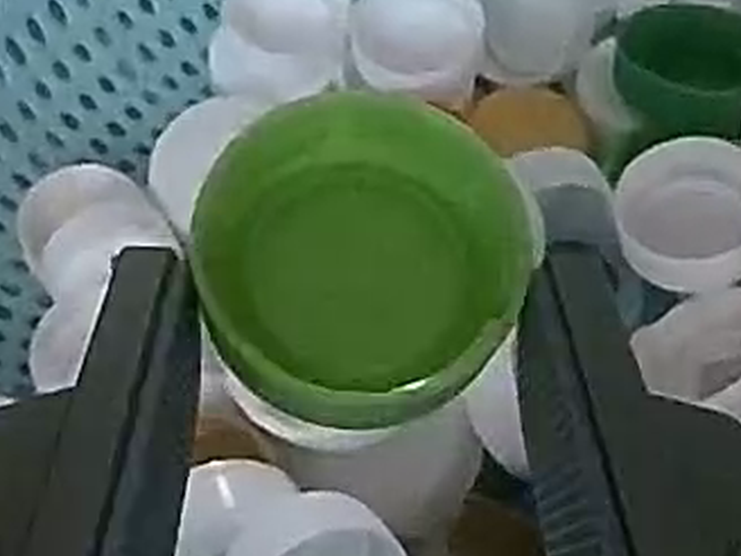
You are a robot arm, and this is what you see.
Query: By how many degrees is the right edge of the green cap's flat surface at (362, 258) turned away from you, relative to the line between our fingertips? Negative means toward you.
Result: -3
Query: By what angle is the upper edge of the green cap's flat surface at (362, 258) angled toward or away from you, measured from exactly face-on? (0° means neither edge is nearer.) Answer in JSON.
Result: {"direction": "away", "degrees": 7}
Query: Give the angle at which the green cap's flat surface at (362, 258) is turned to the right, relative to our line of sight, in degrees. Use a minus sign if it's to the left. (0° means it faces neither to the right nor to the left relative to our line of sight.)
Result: -2
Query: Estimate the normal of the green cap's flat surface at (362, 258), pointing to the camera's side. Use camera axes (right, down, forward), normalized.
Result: [-0.02, -0.12, -0.99]
